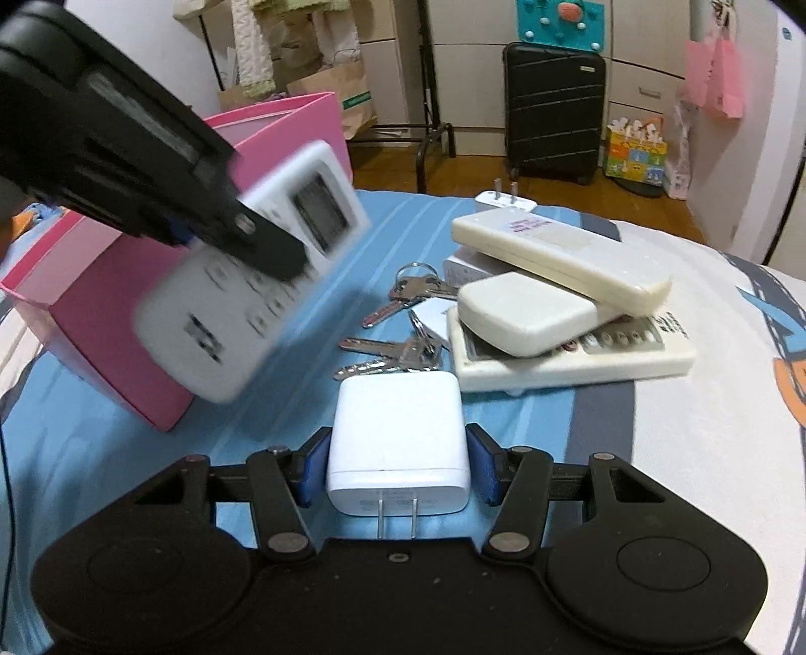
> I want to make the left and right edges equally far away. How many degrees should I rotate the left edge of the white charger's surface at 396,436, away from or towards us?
turn it towards us by 5 deg
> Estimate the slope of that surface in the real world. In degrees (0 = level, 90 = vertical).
8 deg
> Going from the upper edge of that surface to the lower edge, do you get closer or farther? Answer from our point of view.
closer
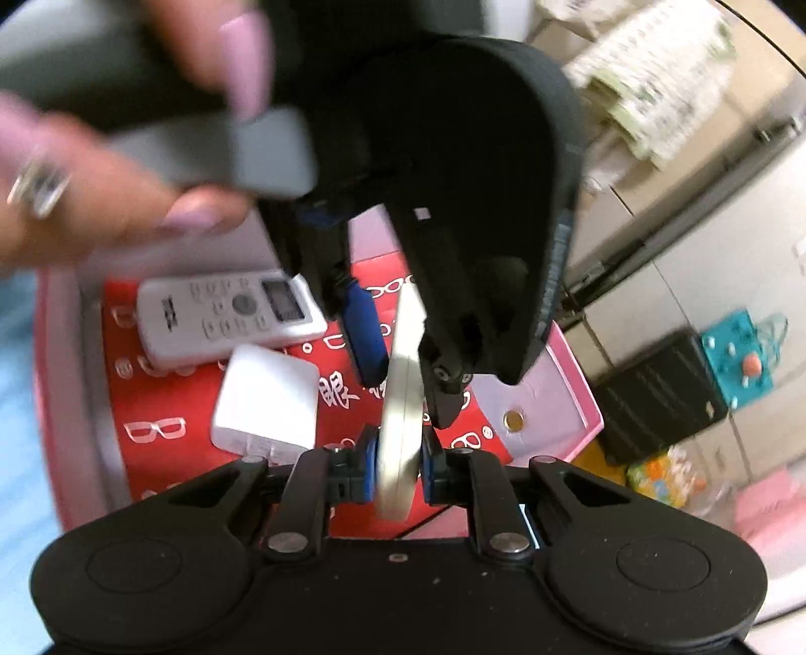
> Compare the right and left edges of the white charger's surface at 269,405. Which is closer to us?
left
